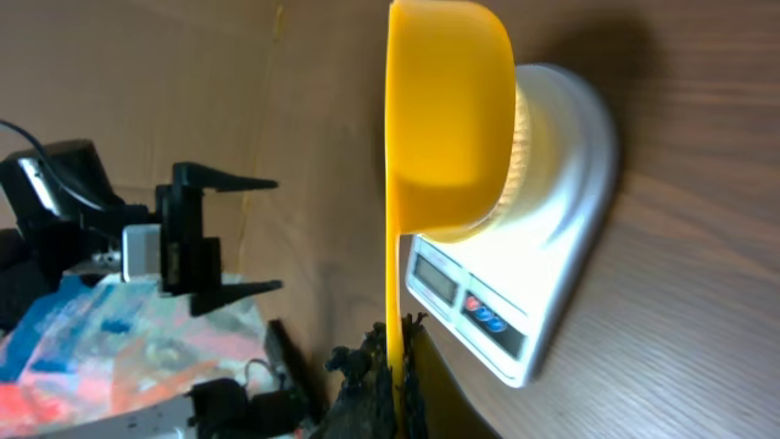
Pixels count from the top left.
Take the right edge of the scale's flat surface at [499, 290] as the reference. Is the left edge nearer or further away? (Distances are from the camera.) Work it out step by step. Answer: Normal (right, down, forward): x=-0.85, y=0.01, z=-0.53
Result: Further away
